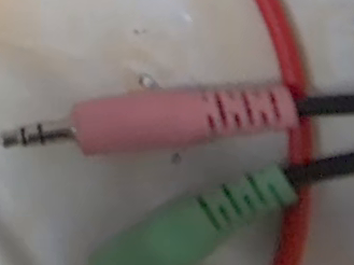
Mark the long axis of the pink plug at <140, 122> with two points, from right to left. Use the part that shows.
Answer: <296, 106> and <2, 137>
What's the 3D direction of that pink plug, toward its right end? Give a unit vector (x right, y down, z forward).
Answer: x=0.98, y=-0.17, z=-0.02
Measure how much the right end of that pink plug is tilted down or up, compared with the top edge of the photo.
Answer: up by 6°
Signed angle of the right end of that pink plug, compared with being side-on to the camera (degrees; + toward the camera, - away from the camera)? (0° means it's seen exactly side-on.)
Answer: 4
